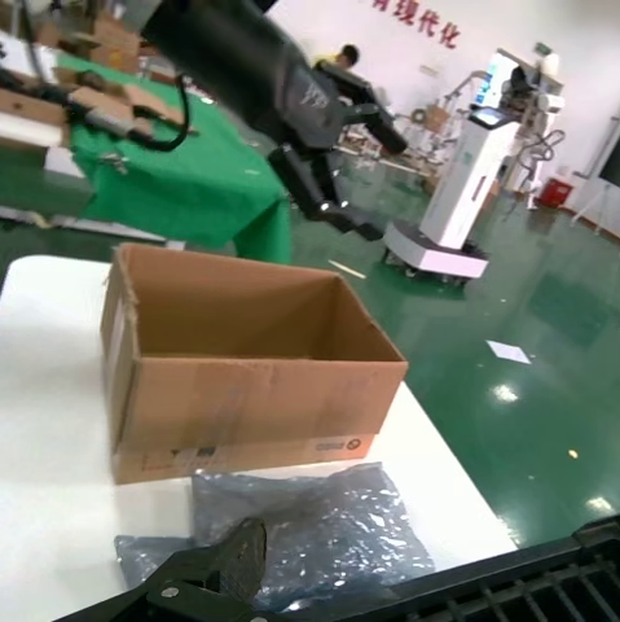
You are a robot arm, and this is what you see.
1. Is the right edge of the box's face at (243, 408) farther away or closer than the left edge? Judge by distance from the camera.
Farther away
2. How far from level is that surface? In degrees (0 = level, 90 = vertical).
89°
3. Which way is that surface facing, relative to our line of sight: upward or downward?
Down
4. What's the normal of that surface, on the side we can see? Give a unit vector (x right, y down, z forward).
[0.31, 0.55, -0.77]
